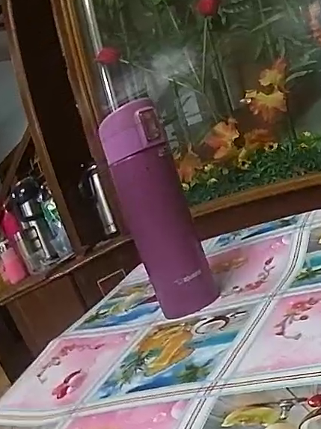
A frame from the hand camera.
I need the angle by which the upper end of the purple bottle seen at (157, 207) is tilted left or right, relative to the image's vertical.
19 degrees left

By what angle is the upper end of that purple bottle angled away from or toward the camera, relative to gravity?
2 degrees toward

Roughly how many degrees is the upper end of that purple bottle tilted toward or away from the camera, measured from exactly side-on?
6 degrees toward

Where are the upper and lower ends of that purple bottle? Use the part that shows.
(124, 104) and (195, 311)

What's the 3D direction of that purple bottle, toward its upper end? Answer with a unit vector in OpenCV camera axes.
(-0.36, -0.93, -0.12)

